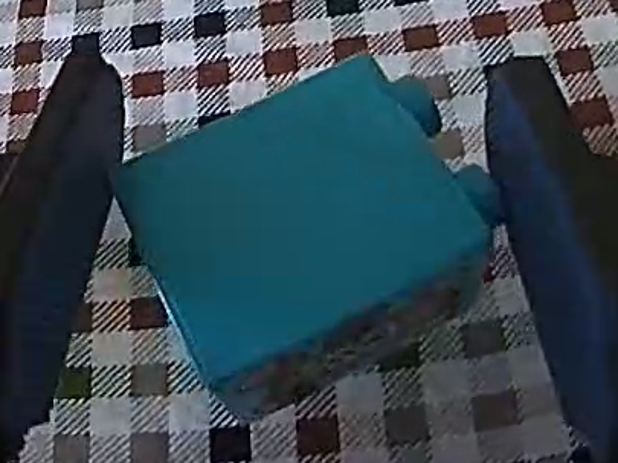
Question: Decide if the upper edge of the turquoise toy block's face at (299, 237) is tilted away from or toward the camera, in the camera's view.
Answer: away

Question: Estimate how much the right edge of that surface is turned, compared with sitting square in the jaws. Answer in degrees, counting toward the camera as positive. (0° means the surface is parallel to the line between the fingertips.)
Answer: 4

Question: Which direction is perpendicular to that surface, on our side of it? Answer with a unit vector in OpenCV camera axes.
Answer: [-0.06, -0.38, -0.92]

